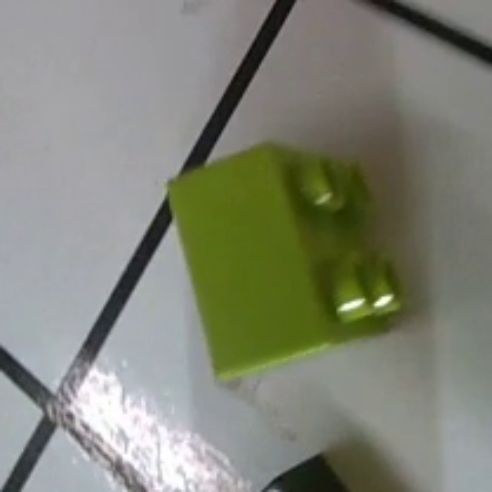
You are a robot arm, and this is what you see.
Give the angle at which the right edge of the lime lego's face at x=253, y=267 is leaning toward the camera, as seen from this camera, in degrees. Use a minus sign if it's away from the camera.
23
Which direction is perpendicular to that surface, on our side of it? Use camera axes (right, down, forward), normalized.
[-0.40, -0.03, -0.92]
